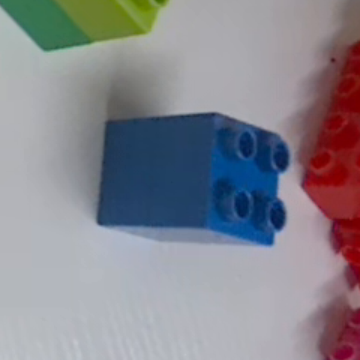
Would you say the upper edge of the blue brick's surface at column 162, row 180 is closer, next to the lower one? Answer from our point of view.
no
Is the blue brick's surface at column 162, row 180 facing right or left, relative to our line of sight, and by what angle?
37 degrees left
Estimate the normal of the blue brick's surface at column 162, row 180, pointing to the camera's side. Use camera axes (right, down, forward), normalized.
x=-0.59, y=-0.18, z=-0.79
